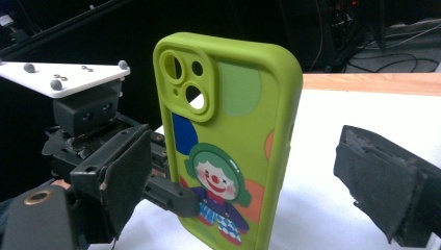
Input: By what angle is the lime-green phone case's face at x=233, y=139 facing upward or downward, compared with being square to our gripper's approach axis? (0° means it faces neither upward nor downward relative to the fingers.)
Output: downward by 13 degrees
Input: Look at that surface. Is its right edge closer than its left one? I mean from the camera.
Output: yes
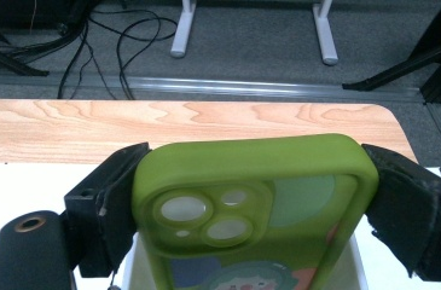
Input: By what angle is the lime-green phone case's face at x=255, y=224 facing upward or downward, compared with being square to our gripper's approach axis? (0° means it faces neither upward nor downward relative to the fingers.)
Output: downward by 15 degrees
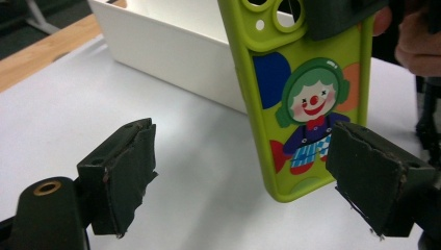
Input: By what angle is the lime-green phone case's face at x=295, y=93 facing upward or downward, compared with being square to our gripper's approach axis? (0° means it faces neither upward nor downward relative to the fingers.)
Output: downward by 11 degrees
